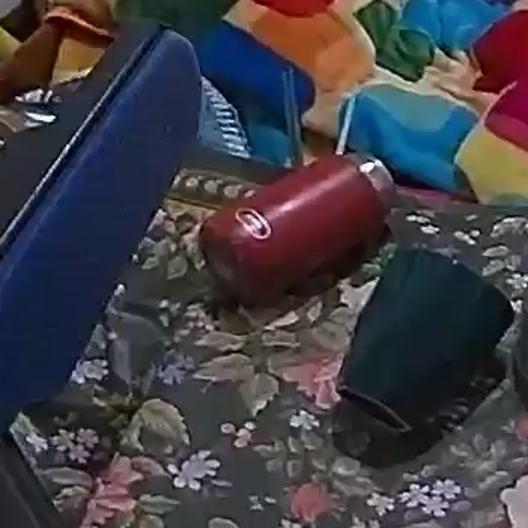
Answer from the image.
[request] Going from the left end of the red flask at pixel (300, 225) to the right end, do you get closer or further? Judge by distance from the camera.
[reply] Further.
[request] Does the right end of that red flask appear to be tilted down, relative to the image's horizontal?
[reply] No.
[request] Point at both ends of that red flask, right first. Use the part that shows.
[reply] (389, 172) and (211, 276)
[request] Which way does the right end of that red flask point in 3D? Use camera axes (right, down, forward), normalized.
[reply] [0.78, -0.49, 0.39]
